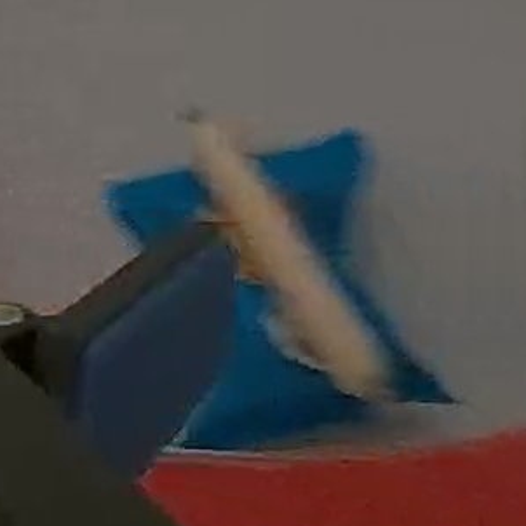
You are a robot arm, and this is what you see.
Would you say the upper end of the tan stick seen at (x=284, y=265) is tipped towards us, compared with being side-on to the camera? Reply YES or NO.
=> NO
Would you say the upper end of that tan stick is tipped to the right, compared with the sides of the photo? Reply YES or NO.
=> NO
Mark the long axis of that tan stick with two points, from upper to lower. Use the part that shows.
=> (x=193, y=120) and (x=379, y=406)
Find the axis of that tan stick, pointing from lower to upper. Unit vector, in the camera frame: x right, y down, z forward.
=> [-0.49, -0.78, 0.38]
